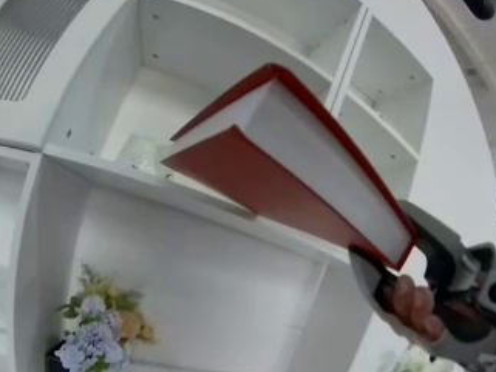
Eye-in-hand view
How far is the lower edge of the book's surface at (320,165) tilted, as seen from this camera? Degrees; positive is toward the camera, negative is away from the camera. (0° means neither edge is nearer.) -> -9
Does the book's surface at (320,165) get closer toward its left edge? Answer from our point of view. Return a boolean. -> True
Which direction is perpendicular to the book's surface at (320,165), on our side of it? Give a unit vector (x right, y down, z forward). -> (0.39, 0.15, -0.91)
